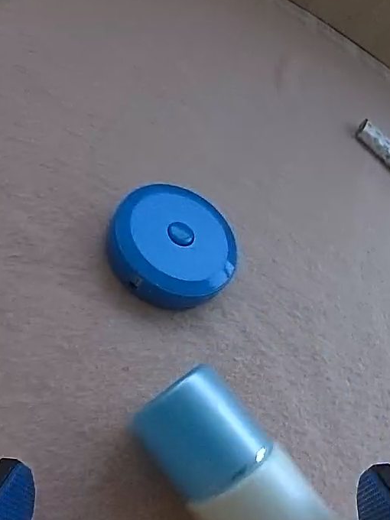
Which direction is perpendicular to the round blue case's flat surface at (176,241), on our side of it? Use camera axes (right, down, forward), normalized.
(0.43, -0.49, -0.76)

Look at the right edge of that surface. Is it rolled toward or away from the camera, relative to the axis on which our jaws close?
away

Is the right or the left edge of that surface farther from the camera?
right

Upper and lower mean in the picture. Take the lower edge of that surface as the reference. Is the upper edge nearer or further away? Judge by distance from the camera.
further away

